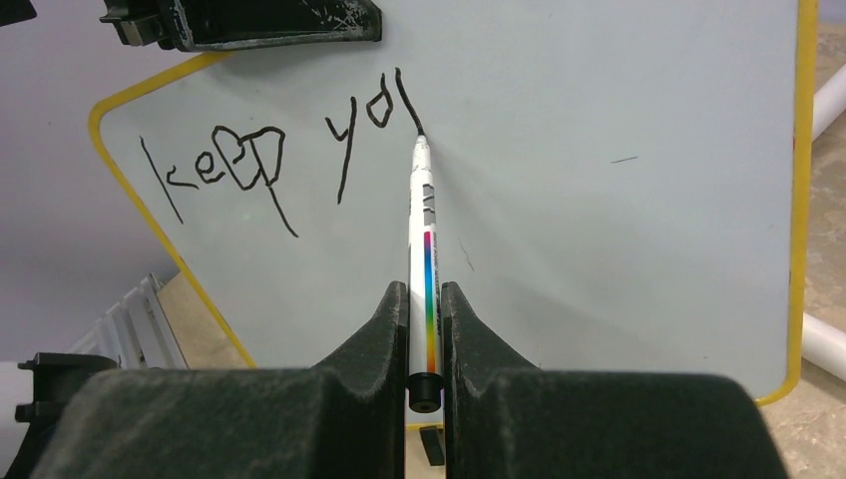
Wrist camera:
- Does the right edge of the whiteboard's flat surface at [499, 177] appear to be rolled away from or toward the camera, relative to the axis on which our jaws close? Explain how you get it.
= Normal (right, down, forward): (-0.26, 0.49, -0.83)
Line between the fingertips: (1.00, 0.00, -0.01)
Result: Toward
